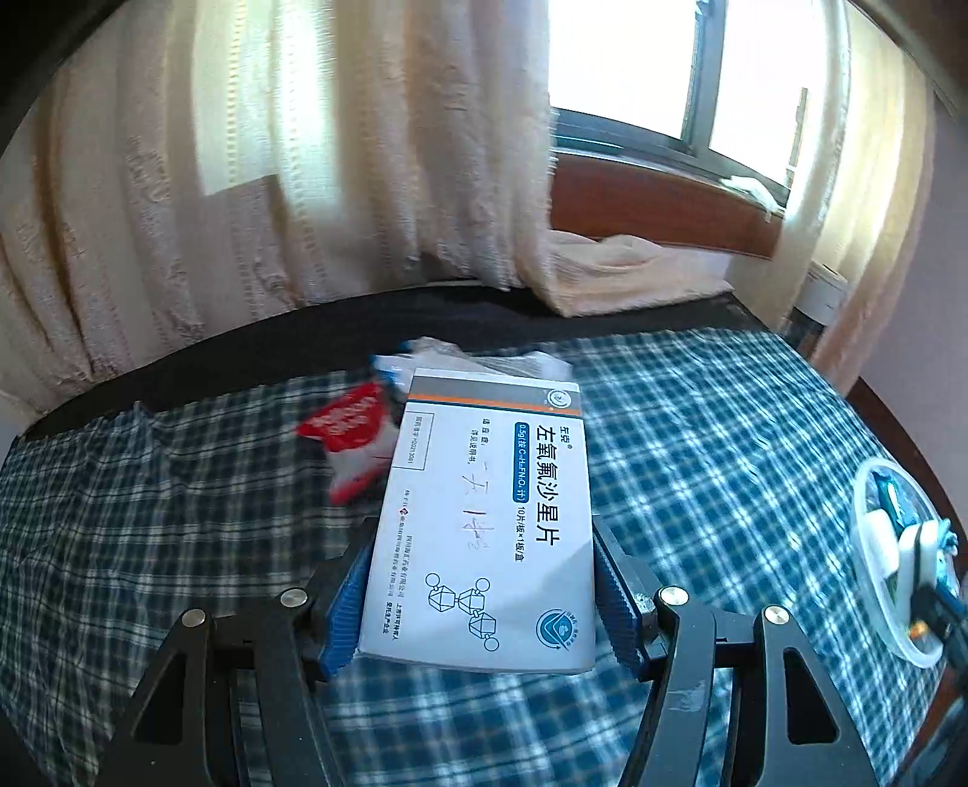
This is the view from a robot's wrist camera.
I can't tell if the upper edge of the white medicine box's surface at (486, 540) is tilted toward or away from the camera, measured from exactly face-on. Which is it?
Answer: away
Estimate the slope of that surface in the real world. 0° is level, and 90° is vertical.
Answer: 7°
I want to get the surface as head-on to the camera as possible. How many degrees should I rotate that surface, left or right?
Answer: turn it left by 5°
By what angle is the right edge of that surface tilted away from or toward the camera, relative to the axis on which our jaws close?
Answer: away by 4°
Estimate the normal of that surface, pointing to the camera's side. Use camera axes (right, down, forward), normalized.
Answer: x=0.07, y=-0.64, z=-0.76
